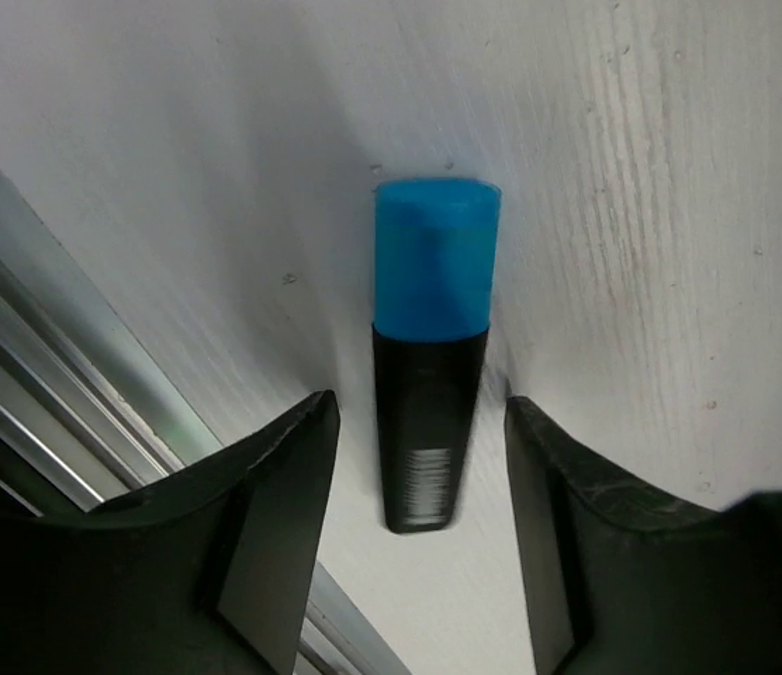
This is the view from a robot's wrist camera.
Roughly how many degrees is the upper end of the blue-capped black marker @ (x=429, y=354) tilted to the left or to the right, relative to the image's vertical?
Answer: to the right by 4 deg
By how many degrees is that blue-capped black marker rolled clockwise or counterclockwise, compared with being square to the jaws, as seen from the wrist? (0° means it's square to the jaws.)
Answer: clockwise by 4 deg
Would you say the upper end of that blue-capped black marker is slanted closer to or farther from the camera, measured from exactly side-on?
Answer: closer to the camera
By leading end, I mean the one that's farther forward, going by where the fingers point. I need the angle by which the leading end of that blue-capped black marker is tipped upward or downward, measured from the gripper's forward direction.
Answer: upward by 71 deg
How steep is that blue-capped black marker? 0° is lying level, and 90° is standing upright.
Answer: 2 deg
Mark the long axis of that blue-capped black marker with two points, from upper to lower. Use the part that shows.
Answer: (x=440, y=177) and (x=417, y=533)
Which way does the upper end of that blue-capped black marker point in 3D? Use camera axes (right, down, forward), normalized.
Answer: x=0.02, y=-0.85, z=-0.53
